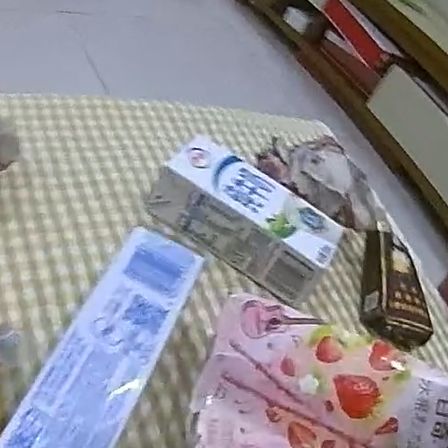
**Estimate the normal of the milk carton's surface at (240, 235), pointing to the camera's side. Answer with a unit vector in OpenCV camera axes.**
[-0.37, 0.45, -0.81]

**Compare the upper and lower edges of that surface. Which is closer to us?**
the upper edge

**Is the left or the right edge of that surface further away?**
the left edge

